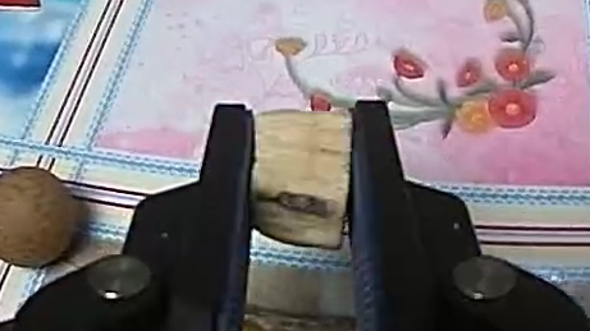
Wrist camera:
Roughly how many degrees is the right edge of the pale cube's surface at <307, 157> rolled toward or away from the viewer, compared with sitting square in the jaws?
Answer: toward by 2°
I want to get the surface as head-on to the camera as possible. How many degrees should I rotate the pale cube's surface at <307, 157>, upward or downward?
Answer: turn it down by 33°
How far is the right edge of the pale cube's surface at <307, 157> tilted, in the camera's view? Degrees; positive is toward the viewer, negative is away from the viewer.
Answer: 1
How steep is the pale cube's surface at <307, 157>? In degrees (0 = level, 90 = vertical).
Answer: 4°
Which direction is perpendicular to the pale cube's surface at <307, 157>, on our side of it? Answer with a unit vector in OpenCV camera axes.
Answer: (-0.02, -0.54, -0.84)
